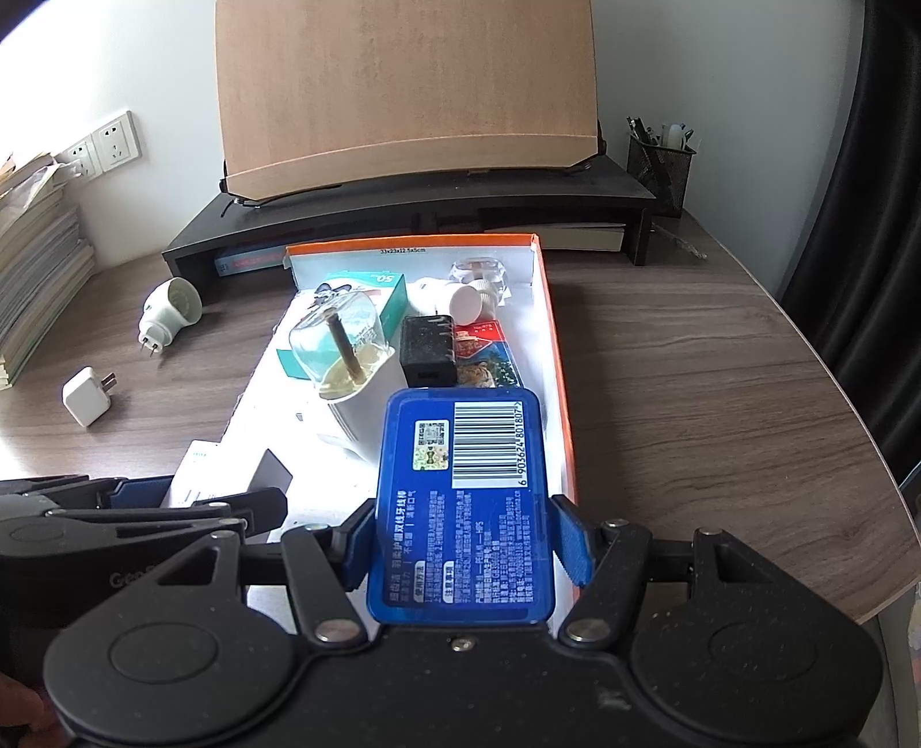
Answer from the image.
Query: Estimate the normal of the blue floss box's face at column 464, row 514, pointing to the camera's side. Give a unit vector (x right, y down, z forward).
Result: x=-0.06, y=-0.63, z=-0.77
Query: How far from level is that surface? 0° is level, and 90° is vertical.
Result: 6°
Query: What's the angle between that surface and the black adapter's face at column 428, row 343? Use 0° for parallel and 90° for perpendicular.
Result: 7°
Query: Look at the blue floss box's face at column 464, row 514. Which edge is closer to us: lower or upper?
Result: lower
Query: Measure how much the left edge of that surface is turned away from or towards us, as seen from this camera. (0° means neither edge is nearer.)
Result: away by 3°
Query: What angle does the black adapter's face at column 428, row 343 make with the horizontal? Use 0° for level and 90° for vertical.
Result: 1°
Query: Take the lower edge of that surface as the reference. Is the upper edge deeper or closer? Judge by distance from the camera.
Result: deeper
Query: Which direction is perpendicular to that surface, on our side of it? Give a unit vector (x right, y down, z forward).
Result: x=-0.03, y=-0.72, z=-0.70
